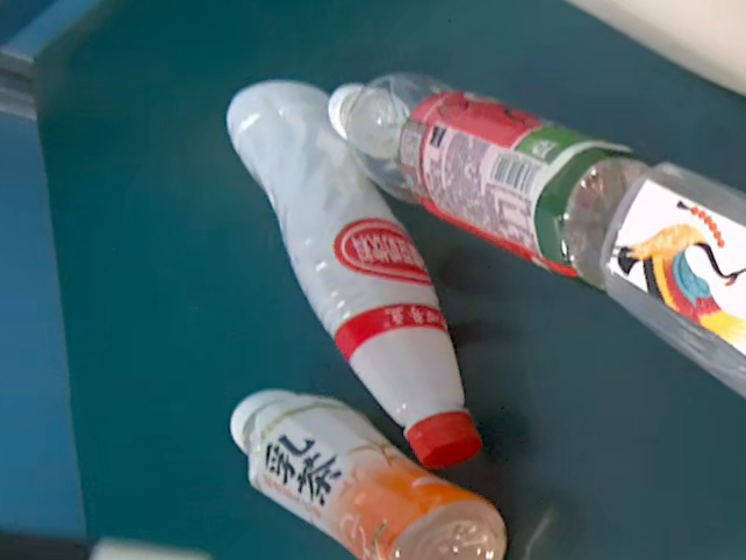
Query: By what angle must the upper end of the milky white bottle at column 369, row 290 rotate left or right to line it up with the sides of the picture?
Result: Turn it right by 28°
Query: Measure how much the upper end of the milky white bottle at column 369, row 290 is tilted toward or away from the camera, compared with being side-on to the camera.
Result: Away by 28°
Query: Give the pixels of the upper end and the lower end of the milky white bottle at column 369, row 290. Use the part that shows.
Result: column 261, row 83 and column 459, row 463
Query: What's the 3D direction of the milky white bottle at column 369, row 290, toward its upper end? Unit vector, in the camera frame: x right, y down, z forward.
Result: (-0.33, -0.83, 0.46)
